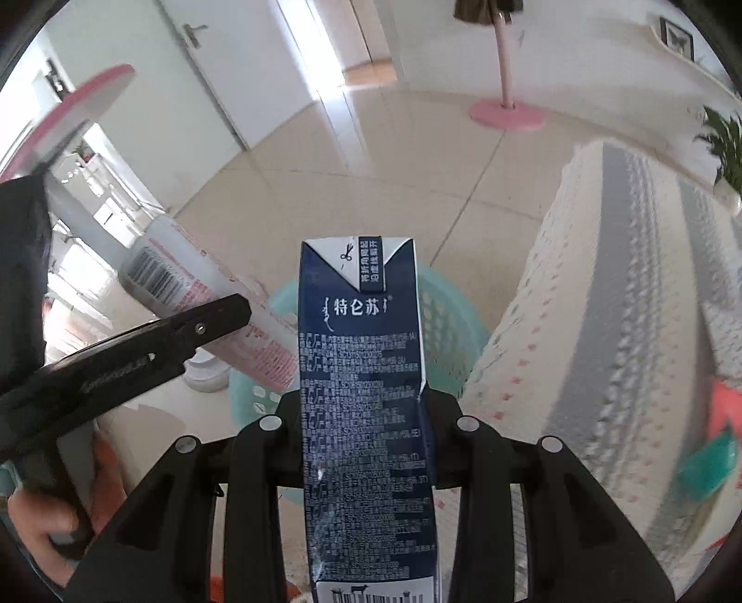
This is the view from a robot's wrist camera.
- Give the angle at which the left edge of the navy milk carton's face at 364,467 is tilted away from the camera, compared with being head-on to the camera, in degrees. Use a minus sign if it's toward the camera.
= -2
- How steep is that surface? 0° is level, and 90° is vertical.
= 19°
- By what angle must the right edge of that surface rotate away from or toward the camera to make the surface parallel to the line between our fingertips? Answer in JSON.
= {"turn": "toward", "degrees": 3}
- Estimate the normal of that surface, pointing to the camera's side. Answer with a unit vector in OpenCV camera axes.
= [0.06, -0.44, -0.90]
